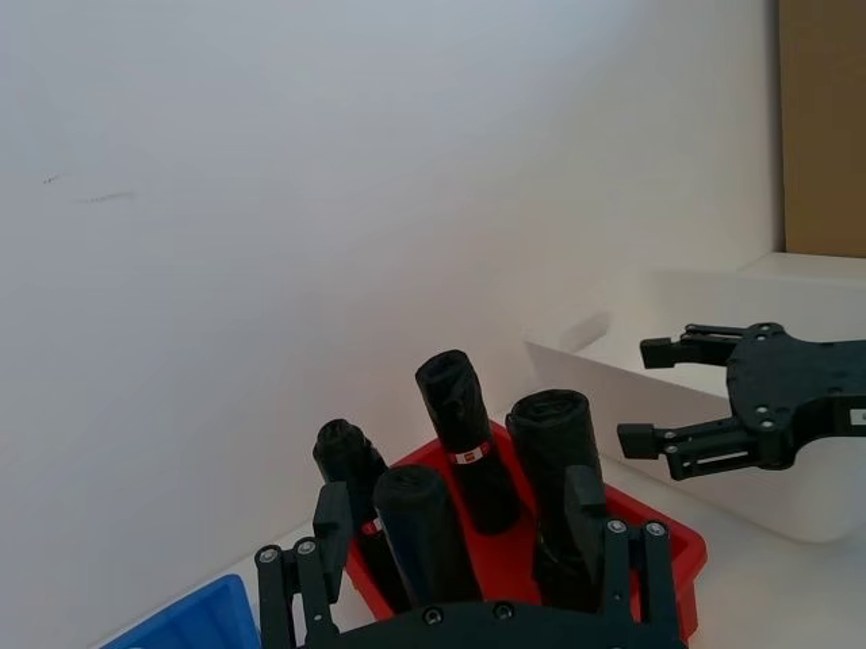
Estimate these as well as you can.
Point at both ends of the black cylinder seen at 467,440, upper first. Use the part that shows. 436,354 and 501,531
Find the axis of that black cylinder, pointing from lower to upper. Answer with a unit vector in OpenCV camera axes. x=-0.31, y=-0.87, z=-0.39
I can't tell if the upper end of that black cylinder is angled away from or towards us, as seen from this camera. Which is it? Towards
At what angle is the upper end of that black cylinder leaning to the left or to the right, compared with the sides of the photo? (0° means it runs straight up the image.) 20° left
